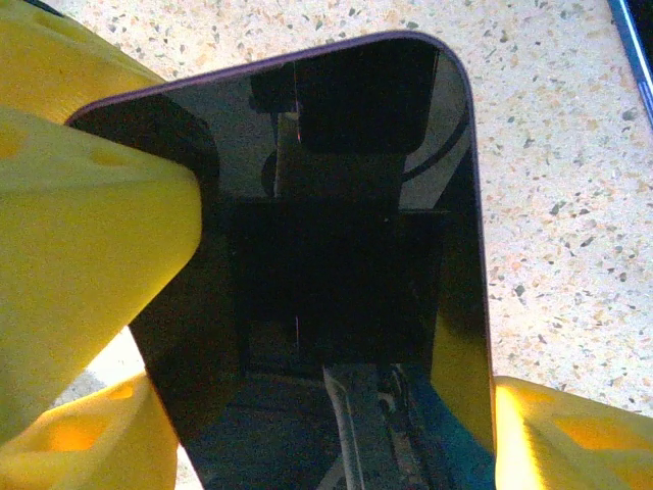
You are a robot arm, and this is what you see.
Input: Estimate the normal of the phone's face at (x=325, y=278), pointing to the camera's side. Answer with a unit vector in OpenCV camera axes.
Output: (-0.01, 0.34, -0.94)
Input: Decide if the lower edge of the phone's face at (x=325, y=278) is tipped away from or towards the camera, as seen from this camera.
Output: away from the camera
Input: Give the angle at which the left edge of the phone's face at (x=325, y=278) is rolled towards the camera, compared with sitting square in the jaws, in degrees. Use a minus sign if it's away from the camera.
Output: 0
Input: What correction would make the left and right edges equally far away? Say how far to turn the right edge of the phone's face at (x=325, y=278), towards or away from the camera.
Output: 0°
